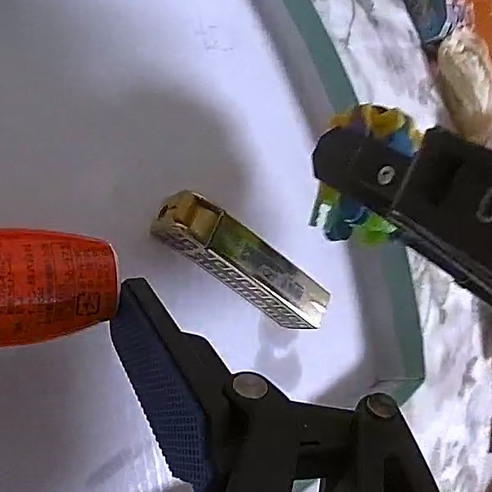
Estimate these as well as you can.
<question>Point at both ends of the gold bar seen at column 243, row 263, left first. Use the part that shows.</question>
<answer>column 162, row 203 and column 322, row 323</answer>
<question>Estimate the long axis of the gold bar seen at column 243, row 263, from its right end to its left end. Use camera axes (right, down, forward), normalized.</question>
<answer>[-0.73, -0.53, -0.44]</answer>
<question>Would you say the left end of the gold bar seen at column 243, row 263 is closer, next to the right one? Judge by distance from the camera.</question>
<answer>yes</answer>
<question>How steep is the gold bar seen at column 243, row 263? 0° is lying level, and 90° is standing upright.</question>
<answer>2 deg</answer>
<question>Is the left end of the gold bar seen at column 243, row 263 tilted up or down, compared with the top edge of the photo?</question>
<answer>up</answer>
